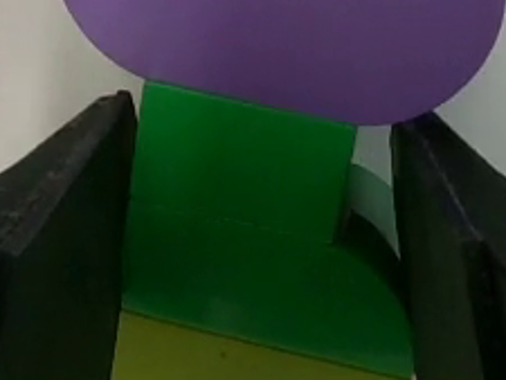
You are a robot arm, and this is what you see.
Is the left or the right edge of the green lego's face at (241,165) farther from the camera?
left
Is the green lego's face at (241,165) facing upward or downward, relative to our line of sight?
down
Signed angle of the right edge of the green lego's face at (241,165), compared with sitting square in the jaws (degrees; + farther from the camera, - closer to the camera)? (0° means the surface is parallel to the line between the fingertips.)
-7
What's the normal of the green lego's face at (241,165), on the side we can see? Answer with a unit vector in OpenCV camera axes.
[-0.18, 0.42, -0.89]
